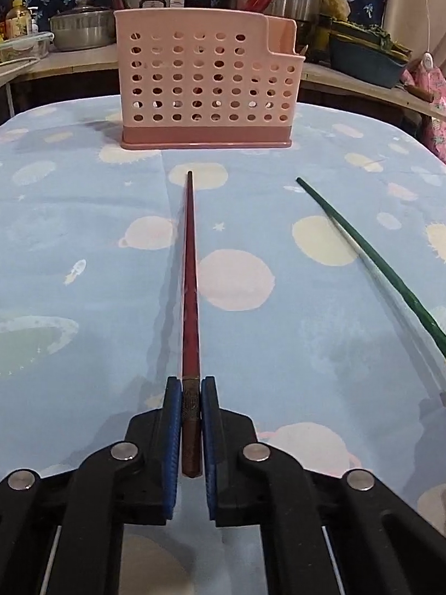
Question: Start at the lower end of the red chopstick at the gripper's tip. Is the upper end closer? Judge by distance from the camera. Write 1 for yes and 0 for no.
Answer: 0

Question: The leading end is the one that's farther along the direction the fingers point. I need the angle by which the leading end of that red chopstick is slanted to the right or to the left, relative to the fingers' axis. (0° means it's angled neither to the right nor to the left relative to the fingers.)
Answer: 0°

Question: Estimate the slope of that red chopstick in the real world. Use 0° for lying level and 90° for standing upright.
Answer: 8°

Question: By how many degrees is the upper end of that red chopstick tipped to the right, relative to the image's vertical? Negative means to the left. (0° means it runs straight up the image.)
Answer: -1

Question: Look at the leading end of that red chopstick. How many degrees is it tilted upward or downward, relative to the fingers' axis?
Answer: up by 26°

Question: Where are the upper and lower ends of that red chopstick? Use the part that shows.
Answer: column 189, row 172 and column 192, row 477

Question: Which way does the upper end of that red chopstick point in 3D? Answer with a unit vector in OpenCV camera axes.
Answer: x=-0.08, y=-0.66, z=0.75

